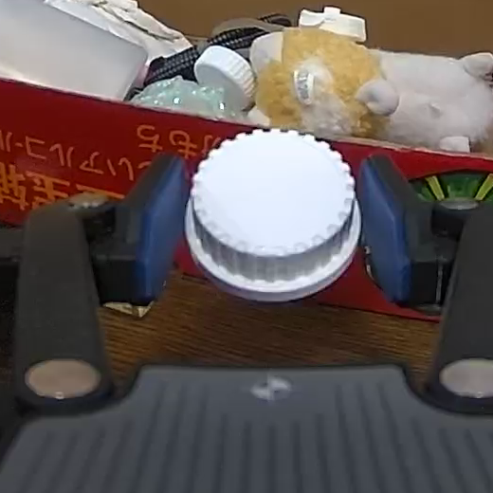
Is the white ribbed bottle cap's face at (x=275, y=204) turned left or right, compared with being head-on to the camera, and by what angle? Right by 1°.
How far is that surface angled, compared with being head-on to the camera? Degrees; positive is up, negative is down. 40
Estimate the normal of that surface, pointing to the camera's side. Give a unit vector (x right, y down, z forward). [-0.01, -0.60, -0.80]
